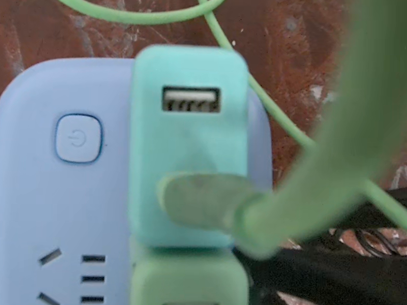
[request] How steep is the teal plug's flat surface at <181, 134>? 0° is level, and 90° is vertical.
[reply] 2 deg
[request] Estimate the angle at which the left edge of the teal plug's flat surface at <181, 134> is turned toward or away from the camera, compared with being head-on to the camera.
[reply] toward by 6 deg
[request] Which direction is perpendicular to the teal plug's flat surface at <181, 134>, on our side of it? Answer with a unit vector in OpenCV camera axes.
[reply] x=0.17, y=0.02, z=-0.99
